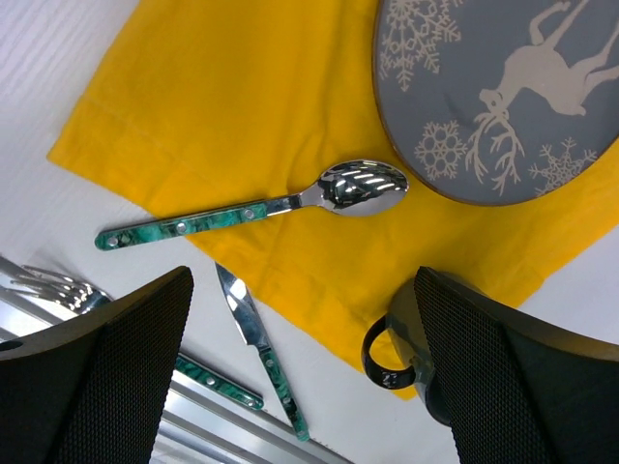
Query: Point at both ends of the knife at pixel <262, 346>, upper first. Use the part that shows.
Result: <221, 261> and <307, 440>
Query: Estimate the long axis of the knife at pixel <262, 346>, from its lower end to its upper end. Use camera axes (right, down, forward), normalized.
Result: x=-0.31, y=-0.87, z=-0.38
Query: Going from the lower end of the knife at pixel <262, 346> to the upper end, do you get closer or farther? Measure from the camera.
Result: Closer.
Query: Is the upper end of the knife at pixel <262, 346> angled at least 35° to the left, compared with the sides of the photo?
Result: No.
